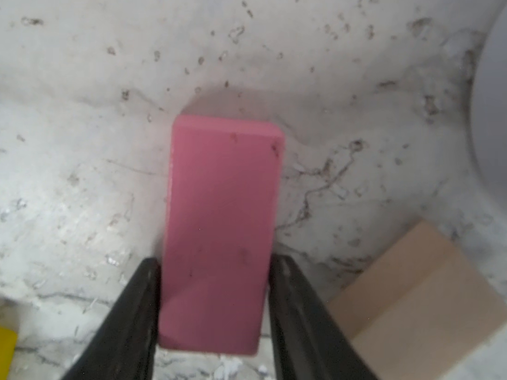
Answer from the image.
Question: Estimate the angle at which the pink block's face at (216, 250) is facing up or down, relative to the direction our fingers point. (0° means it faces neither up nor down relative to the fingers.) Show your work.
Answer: Normal (right, down, forward): [0.13, 0.42, -0.90]
Fingers: [-0.11, -0.66, 0.74]
Result: 16° up

